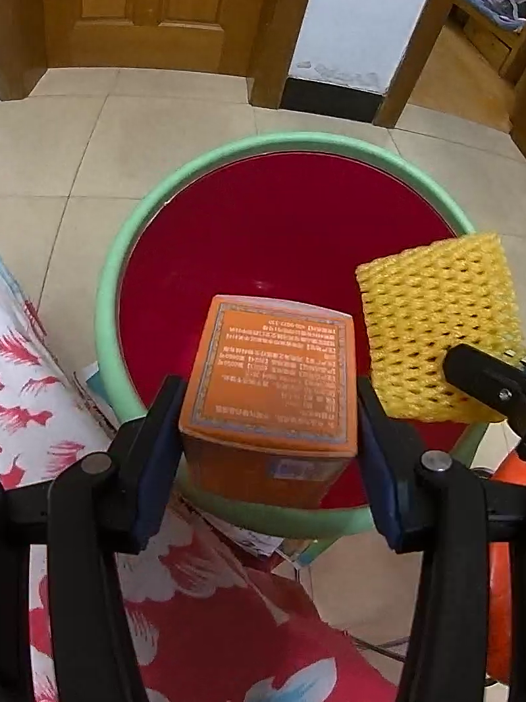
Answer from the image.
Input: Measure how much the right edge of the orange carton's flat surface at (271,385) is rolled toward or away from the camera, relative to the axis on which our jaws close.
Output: away by 8°
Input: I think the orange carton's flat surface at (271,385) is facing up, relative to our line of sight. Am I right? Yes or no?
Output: yes
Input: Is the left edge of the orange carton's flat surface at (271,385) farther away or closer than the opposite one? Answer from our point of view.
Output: closer
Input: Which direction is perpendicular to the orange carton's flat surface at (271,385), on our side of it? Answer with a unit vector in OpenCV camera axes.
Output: (0.13, -0.48, -0.87)
